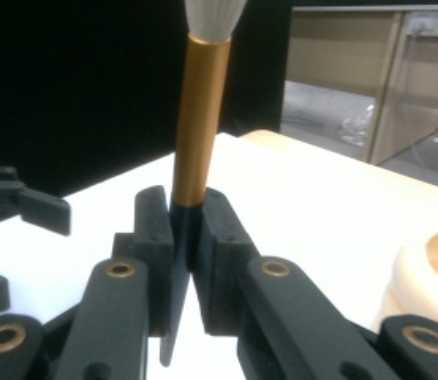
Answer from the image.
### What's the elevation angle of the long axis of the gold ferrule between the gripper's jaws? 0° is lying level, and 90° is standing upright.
79°

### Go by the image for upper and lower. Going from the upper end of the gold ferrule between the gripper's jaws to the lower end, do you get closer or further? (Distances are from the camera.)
Further

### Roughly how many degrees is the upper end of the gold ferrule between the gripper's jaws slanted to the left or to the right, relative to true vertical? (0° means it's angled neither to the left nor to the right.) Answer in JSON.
{"direction": "right", "degrees": 11}

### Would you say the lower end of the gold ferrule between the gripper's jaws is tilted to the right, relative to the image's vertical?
No

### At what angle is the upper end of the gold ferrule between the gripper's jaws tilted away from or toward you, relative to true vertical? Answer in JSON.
{"direction": "away", "degrees": 1}

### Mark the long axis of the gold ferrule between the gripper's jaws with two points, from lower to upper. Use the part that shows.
x=186, y=206 and x=211, y=38

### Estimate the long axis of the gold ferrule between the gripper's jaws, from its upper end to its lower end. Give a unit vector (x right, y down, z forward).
[-0.17, 0.84, 0.51]

